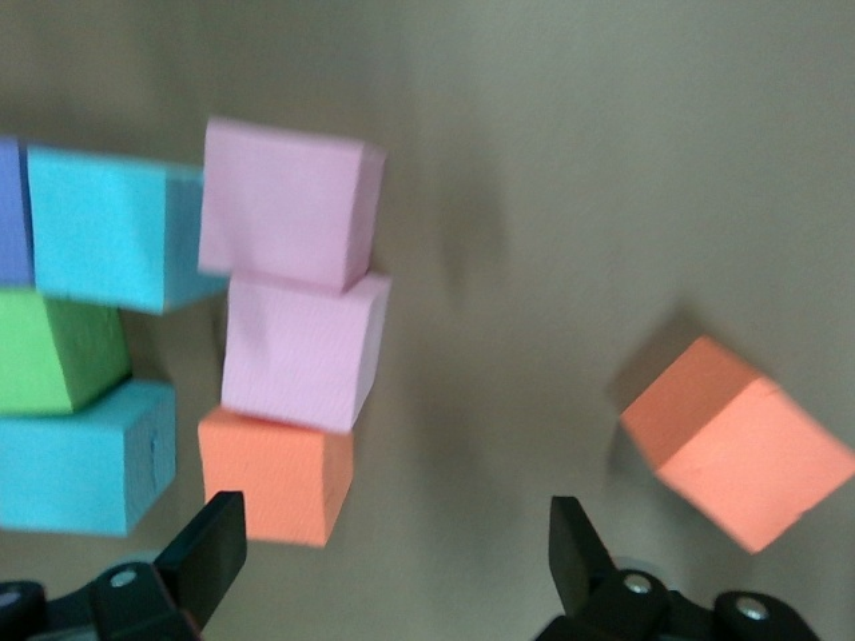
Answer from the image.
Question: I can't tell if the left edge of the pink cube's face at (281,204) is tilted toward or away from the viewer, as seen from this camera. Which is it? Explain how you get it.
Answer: Normal (right, down, forward): x=-0.08, y=0.24, z=-0.97
Result: Away

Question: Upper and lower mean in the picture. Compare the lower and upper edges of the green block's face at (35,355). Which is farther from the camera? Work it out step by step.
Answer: Normal (right, down, forward): x=-0.02, y=0.26, z=-0.96
Result: Lower

